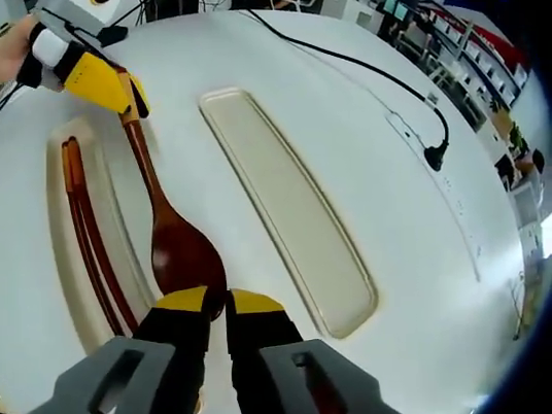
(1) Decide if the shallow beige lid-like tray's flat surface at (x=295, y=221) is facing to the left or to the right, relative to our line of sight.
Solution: to the right
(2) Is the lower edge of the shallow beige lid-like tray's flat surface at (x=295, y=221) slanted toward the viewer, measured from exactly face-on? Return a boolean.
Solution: true
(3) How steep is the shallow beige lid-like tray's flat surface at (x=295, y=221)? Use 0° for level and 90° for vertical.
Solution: 0°
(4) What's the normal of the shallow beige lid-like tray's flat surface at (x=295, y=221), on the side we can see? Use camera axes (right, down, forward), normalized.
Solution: x=0.26, y=-0.41, z=-0.87
